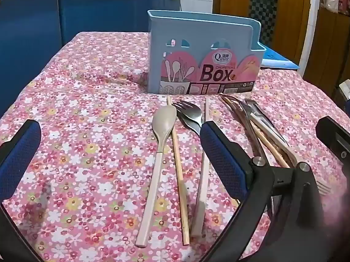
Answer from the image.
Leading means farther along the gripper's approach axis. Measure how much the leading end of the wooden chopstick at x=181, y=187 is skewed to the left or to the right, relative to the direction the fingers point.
6 deg to the right
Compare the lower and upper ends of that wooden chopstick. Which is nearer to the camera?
the lower end
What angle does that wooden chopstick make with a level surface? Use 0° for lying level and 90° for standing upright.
0 deg
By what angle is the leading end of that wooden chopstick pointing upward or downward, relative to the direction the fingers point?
10 deg upward
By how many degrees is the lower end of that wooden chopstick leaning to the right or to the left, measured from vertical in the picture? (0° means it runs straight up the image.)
7 deg to the right
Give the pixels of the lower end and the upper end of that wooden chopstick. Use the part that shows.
x=186, y=245 and x=172, y=128
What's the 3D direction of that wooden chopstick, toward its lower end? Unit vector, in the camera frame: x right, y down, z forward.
[0.14, 0.69, -0.71]
